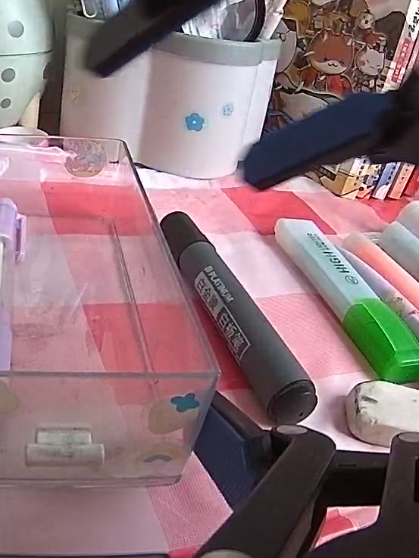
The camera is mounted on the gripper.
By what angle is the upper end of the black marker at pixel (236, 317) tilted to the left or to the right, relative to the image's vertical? to the left by 33 deg
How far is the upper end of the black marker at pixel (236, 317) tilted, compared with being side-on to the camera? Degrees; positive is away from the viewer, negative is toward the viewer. 43
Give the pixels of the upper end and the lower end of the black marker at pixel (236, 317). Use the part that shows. (168, 214) and (300, 421)
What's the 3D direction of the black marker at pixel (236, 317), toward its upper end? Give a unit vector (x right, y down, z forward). x=-0.39, y=-0.58, z=0.71
